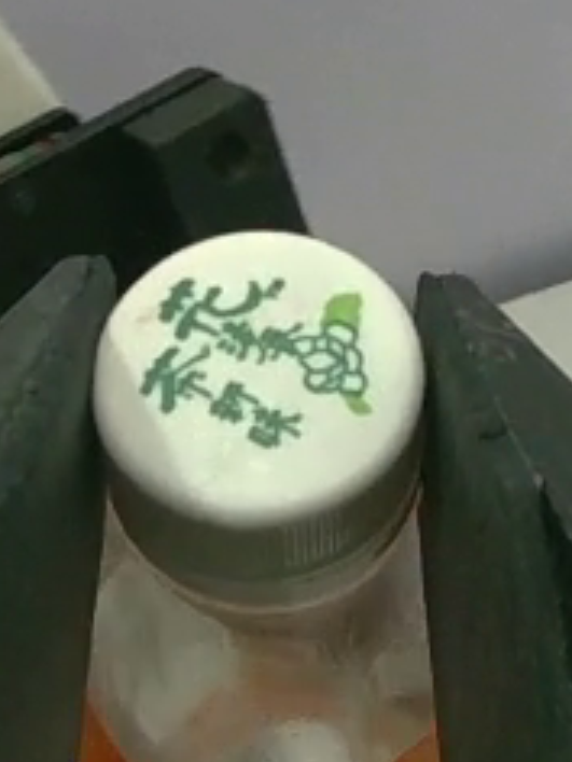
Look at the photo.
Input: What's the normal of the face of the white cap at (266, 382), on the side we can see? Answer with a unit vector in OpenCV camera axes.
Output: (-0.05, -0.48, -0.87)
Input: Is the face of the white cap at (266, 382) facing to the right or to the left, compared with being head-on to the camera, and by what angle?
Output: Left by 4 deg
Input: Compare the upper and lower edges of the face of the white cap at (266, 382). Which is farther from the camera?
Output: Upper
